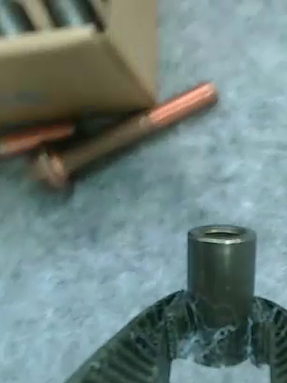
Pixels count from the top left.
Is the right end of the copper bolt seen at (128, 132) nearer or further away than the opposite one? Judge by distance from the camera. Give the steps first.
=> Ends: right (216, 89); left (33, 179)
Axis, left to right (right, down, forward): [0.88, -0.45, -0.18]
Result: Nearer.
